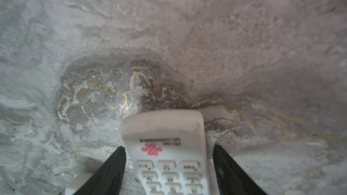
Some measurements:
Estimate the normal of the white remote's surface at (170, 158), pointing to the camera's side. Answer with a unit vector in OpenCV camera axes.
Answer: (-0.07, 0.52, -0.85)
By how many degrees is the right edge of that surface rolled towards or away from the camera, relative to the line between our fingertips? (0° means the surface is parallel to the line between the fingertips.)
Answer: towards by 6°
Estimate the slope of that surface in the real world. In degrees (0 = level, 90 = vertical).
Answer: 4°
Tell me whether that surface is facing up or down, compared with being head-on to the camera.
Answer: down
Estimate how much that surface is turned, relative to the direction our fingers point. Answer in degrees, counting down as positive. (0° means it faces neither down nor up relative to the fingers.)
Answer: -2
